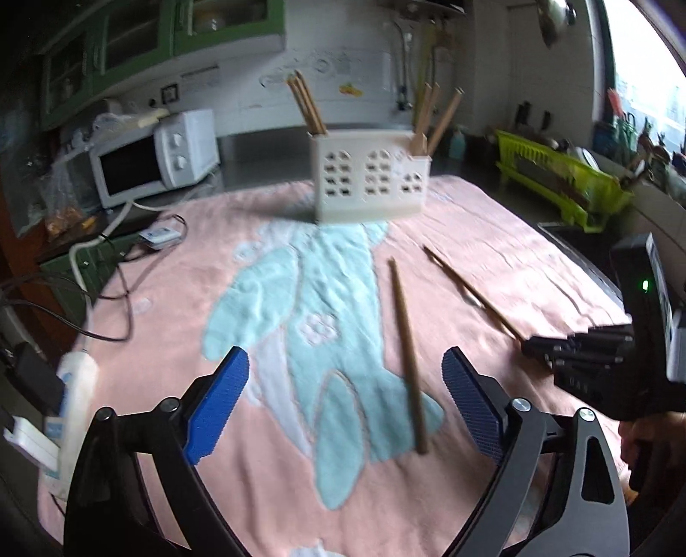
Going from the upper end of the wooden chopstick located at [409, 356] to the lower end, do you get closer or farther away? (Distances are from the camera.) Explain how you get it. Ends: lower [421, 454]; upper [391, 258]
Axis, upper to lower (right, down, forward): x=-0.03, y=0.63, z=-0.78
Result: closer
